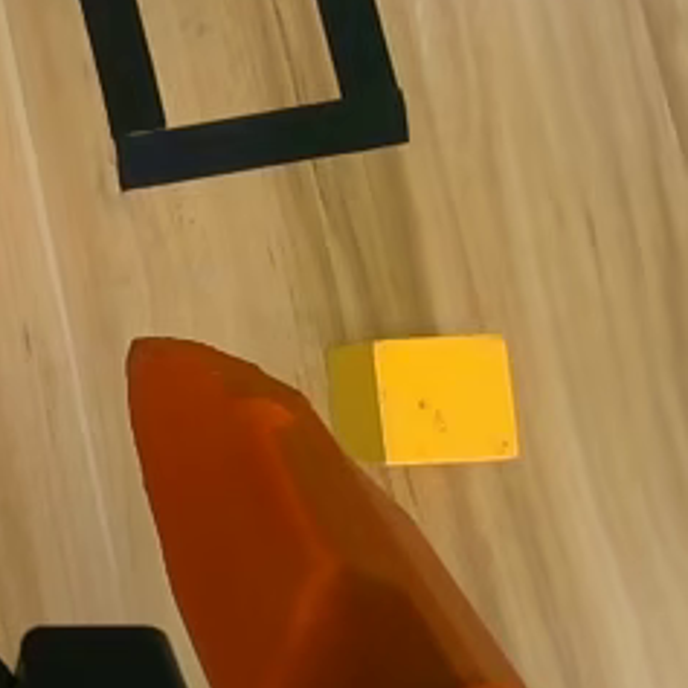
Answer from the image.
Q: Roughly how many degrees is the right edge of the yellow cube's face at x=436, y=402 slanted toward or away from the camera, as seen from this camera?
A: away by 24 deg
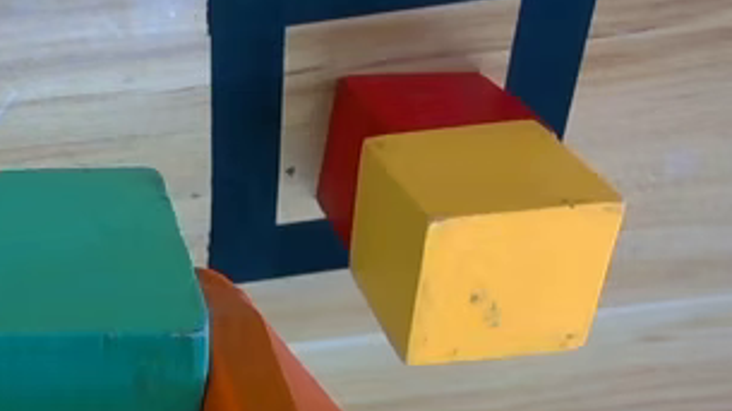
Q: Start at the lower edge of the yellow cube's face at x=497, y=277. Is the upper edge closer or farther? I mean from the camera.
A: closer
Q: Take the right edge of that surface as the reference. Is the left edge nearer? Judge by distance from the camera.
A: yes
